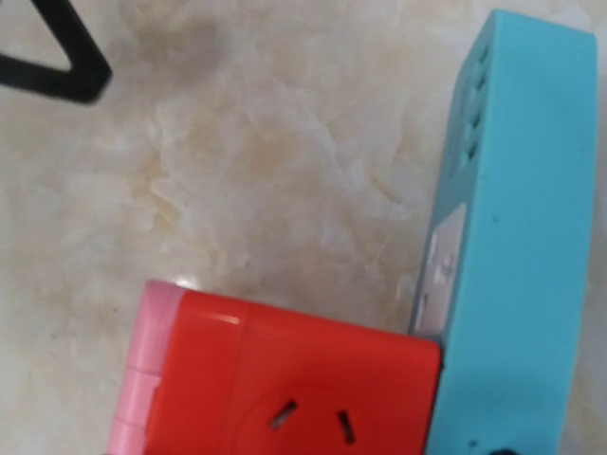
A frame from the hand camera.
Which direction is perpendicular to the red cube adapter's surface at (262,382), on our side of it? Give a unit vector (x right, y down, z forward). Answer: x=-0.09, y=-0.29, z=-0.95
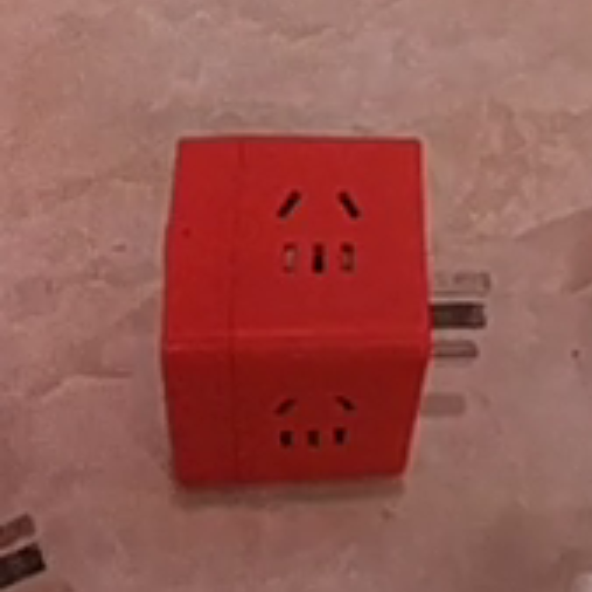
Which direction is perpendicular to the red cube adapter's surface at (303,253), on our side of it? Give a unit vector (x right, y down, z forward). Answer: x=0.03, y=-0.57, z=-0.82
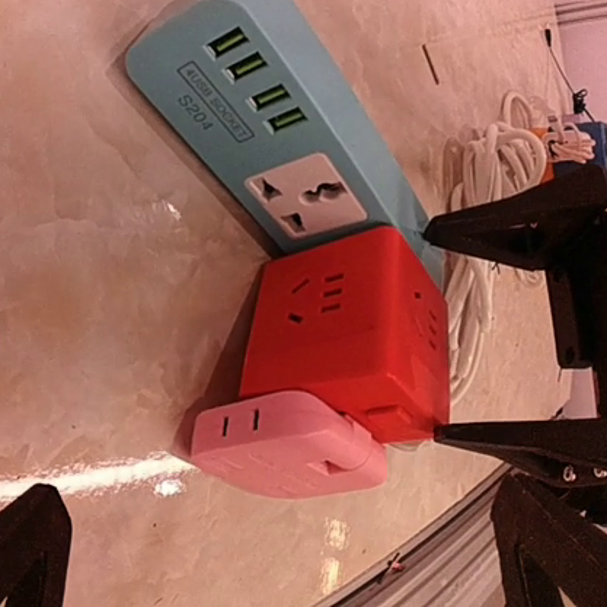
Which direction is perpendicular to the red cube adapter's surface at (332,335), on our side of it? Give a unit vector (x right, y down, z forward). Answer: x=-0.49, y=-0.51, z=-0.70
